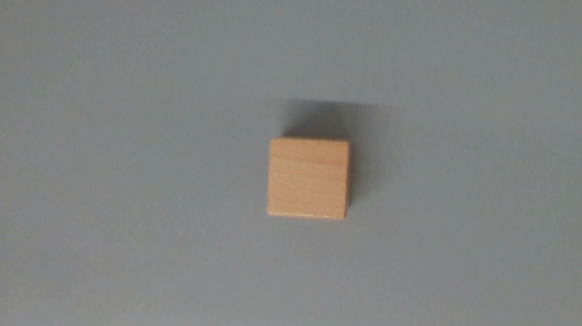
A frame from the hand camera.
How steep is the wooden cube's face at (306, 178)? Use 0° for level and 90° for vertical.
2 deg.
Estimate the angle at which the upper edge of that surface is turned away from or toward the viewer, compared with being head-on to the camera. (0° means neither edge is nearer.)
Toward the viewer by 5 deg.
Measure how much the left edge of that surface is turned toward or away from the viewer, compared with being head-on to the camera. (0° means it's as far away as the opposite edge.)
Away from the viewer by 8 deg.
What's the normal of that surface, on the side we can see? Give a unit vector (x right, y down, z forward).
x=-0.15, y=0.07, z=-0.99
